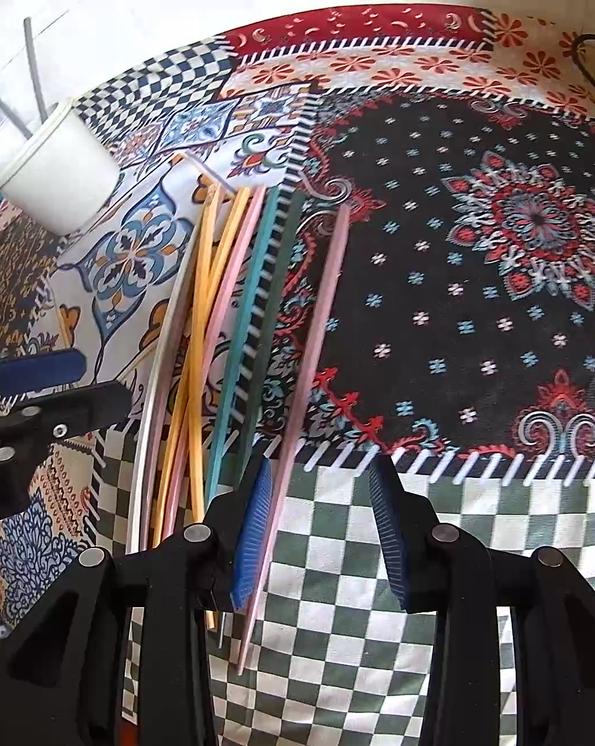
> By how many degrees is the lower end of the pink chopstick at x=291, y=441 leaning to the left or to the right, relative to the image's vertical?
left by 13 degrees
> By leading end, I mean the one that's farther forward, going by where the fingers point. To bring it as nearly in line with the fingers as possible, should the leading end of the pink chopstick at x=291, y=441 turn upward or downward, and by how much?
turn it down by 64 degrees
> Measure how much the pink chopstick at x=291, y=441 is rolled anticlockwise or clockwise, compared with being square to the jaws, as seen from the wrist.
clockwise by 14 degrees
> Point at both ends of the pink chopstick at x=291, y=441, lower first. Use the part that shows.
x=239, y=674 and x=347, y=204
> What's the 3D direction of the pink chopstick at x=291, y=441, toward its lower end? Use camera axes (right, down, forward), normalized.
x=-0.23, y=0.95, z=-0.20
